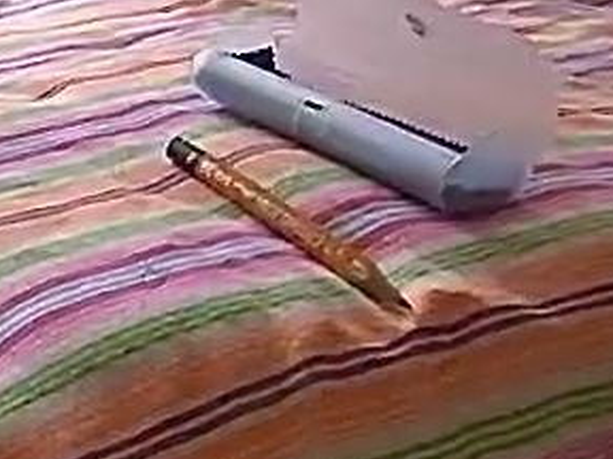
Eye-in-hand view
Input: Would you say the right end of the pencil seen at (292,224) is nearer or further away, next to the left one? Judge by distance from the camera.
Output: nearer
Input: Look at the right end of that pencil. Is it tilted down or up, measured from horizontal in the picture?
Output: down
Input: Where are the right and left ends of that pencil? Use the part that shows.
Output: (411,307) and (168,146)
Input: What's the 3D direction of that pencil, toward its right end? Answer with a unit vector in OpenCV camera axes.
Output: (0.59, 0.35, -0.73)
